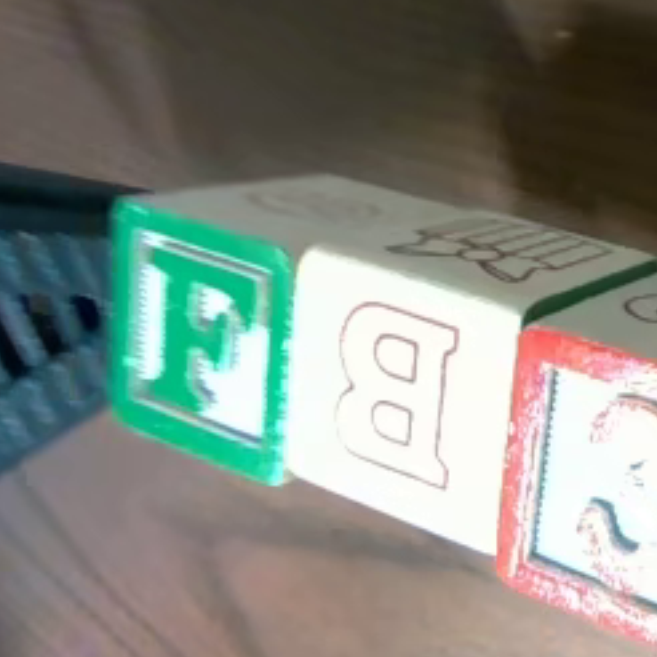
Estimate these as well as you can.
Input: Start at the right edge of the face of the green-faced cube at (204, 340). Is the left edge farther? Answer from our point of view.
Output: Yes.
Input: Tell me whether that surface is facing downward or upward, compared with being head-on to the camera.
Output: Downward.
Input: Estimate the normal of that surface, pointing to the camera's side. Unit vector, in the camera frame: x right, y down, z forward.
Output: x=-0.75, y=0.16, z=-0.64
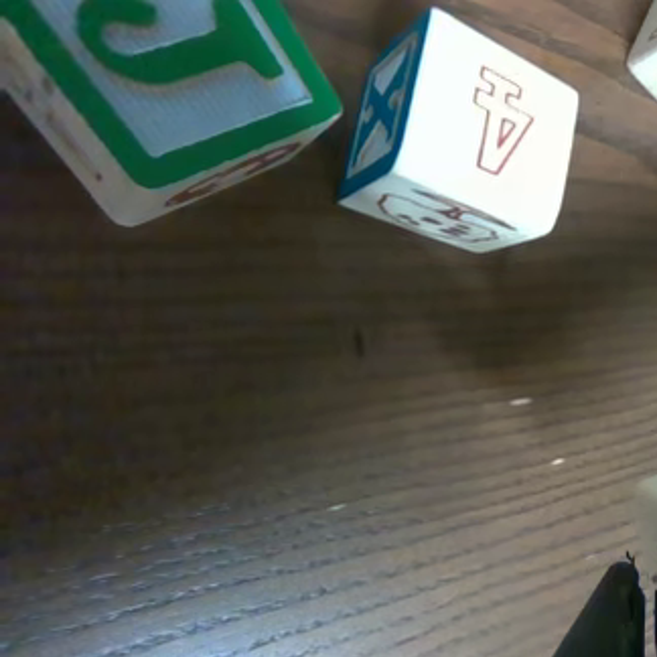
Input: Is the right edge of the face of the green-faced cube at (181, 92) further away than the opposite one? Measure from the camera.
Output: Yes.
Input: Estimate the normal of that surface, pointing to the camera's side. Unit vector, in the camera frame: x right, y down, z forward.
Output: x=0.27, y=-0.04, z=-0.96
